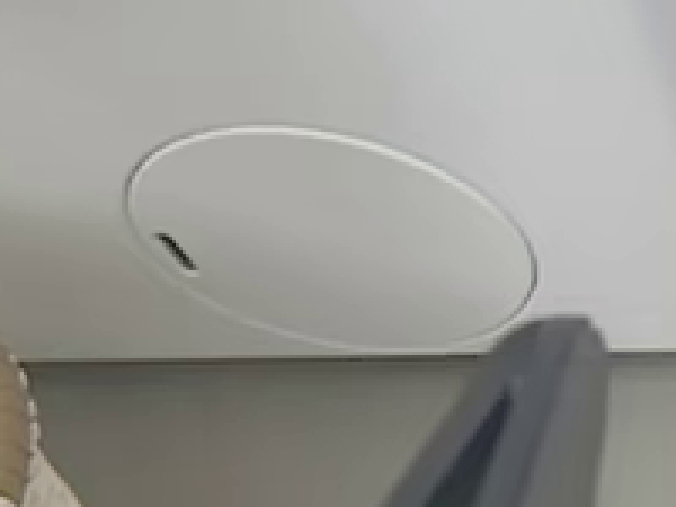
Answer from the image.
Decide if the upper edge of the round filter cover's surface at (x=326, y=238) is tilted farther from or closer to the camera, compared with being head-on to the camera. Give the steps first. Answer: Normal (right, down, forward): [-0.23, 0.84, -0.49]
Result: closer
